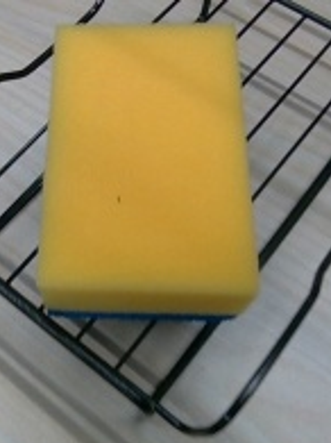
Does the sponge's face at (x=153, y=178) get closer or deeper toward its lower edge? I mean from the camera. Closer
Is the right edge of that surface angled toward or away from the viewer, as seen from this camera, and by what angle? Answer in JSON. {"direction": "away", "degrees": 4}
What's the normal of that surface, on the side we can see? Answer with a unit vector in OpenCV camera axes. [0.09, -0.44, -0.89]
